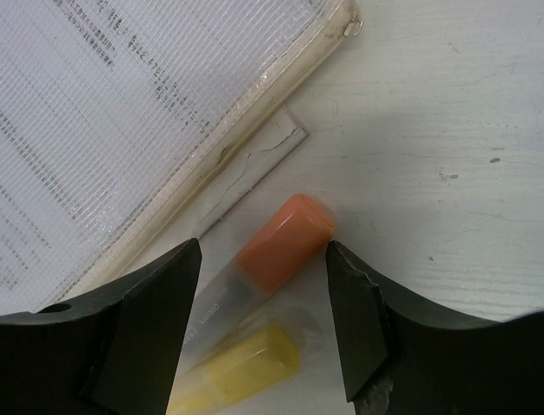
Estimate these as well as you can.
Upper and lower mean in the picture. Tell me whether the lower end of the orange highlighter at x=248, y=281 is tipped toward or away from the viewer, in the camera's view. away
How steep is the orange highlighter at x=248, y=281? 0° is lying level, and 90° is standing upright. 13°
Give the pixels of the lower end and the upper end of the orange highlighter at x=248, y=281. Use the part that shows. x=167, y=366 and x=321, y=205
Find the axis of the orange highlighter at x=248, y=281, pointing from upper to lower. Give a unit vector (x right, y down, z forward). x=-0.59, y=0.68, z=0.44
